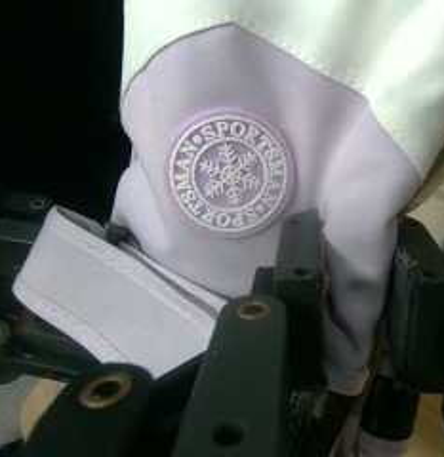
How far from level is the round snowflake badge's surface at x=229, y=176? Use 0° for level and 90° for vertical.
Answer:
49 degrees
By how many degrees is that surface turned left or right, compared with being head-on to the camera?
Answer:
left by 16 degrees
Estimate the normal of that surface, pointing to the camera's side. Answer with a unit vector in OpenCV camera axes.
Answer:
[-0.30, 0.20, -0.93]
